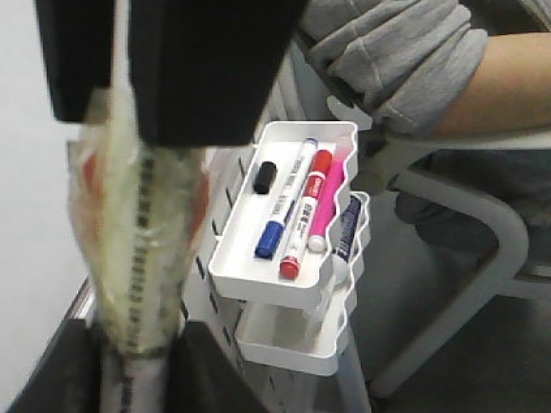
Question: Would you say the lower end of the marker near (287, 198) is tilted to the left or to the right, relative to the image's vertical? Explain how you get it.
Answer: Ends: lower (261, 258); upper (313, 138)
Result: Left

